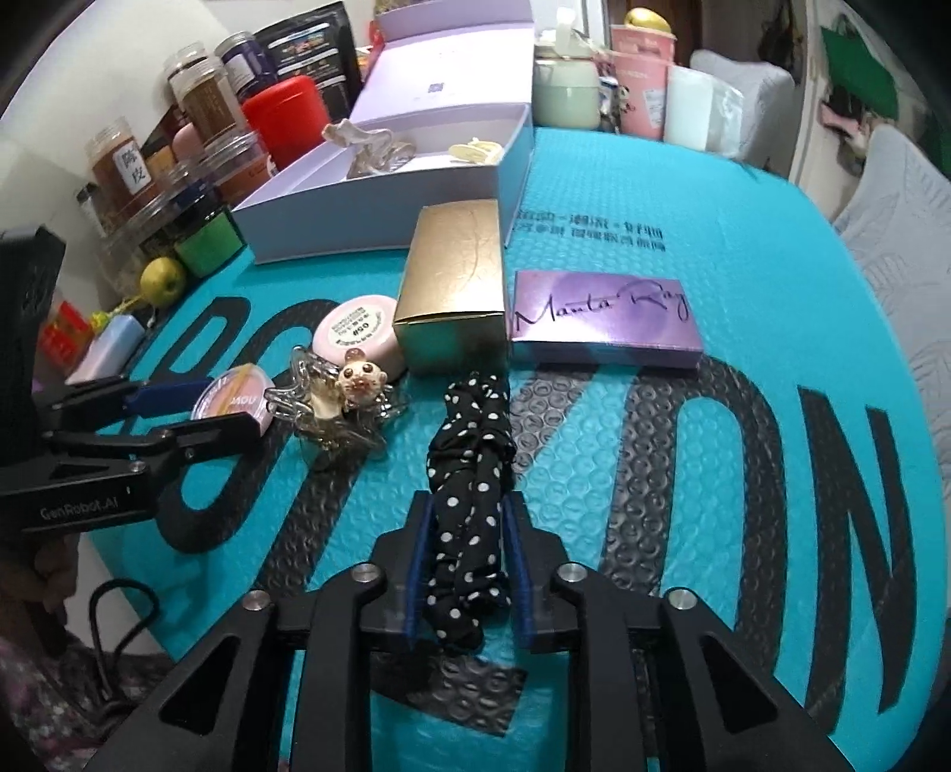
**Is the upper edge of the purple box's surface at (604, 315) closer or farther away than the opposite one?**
farther away

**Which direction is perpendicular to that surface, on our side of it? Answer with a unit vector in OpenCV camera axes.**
[-0.14, -0.56, -0.82]

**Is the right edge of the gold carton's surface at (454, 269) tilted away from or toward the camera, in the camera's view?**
toward

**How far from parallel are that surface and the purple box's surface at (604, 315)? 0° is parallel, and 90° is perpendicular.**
1 degree

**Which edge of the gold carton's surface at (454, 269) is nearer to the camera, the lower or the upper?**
lower

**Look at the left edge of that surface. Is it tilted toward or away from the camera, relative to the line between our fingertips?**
away

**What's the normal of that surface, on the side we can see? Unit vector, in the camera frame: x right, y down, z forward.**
[-0.13, -0.57, -0.81]

